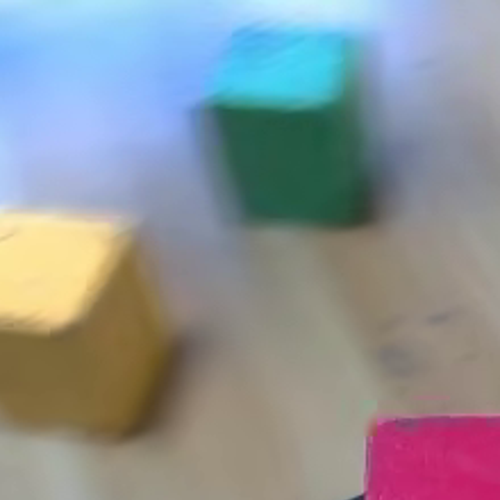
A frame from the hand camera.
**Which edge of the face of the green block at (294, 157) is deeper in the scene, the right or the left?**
the left edge

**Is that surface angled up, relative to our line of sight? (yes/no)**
no

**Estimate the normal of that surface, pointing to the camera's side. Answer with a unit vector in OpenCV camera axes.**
[-0.26, 0.65, -0.71]

